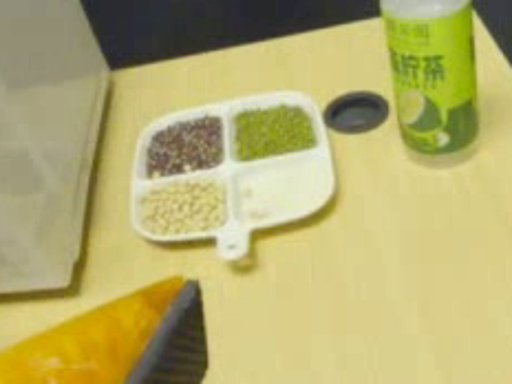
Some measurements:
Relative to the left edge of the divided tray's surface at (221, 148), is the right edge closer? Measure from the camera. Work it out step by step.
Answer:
Normal (right, down, forward): [-0.24, -0.67, -0.71]
Result: yes
